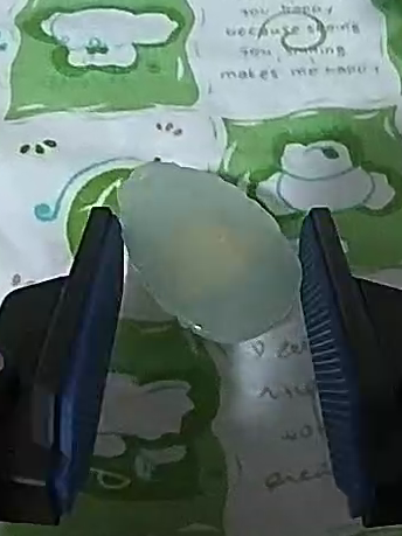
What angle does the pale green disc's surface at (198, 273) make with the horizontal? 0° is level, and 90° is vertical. 19°
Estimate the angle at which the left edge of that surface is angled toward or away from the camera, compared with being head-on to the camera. 1° toward the camera
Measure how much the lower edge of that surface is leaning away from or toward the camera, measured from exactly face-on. 5° toward the camera
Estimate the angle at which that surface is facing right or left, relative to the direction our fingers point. 2° right
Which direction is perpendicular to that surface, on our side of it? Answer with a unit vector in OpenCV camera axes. x=0.02, y=-0.10, z=-0.99
